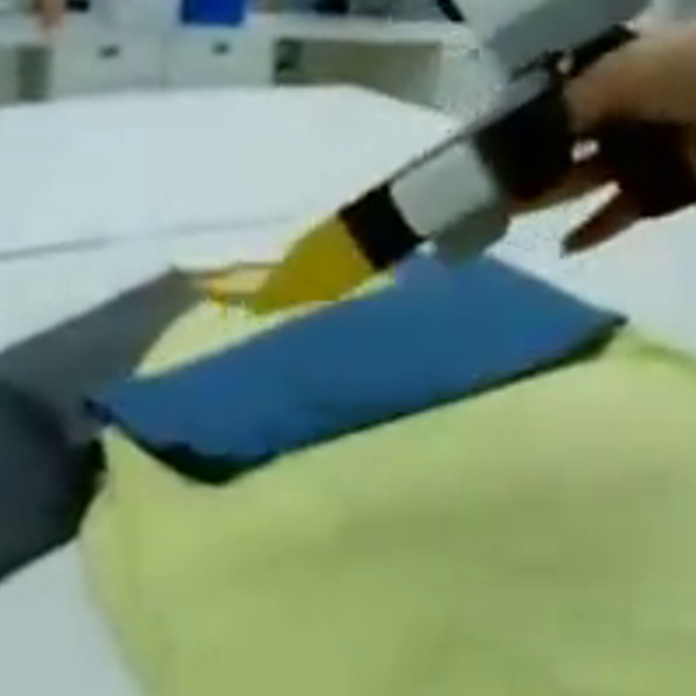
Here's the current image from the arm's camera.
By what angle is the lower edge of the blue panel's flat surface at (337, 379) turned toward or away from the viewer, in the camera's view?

Toward the viewer by 60 degrees.

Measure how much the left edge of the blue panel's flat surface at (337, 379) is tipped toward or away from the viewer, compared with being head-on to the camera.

Toward the viewer by 7 degrees.

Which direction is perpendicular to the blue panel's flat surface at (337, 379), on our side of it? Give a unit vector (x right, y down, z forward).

x=0.07, y=-0.88, z=-0.46

